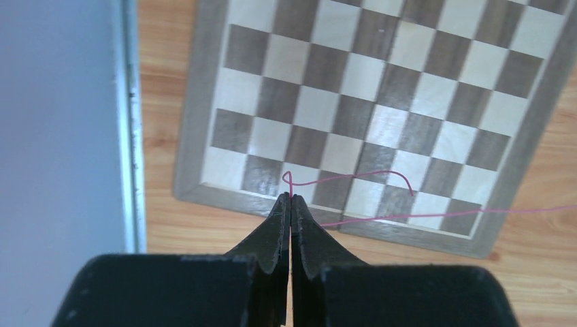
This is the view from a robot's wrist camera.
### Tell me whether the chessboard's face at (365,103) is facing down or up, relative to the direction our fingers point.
Up

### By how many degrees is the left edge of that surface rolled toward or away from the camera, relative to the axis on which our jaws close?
1° toward

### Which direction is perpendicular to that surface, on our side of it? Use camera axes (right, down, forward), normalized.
x=0.01, y=0.26, z=-0.97

